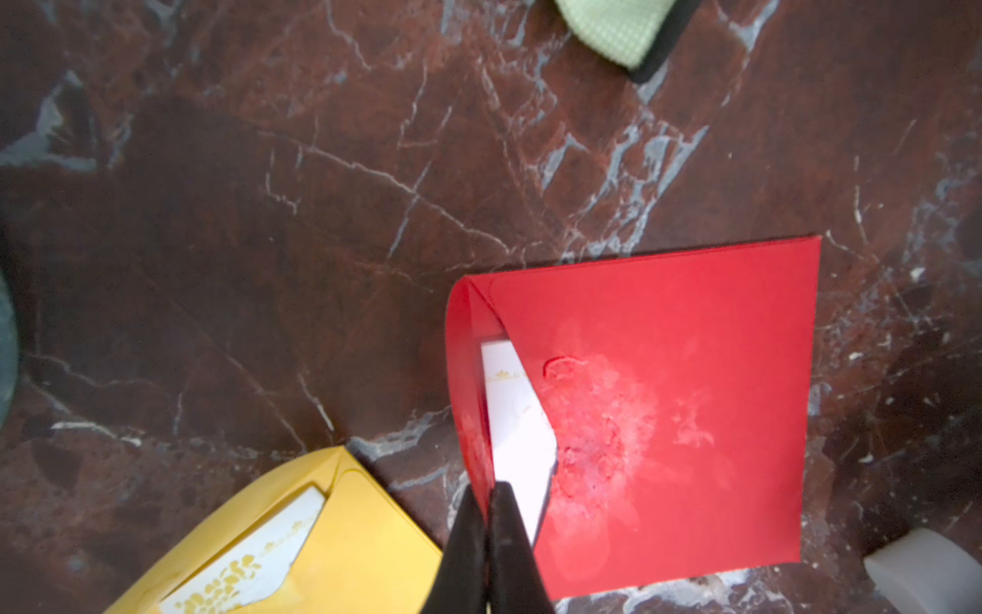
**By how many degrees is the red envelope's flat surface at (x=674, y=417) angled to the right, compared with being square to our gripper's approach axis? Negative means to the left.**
3

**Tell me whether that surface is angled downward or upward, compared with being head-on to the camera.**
Down.

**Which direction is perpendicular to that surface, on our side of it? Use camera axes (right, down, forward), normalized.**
x=0.06, y=0.18, z=-0.98

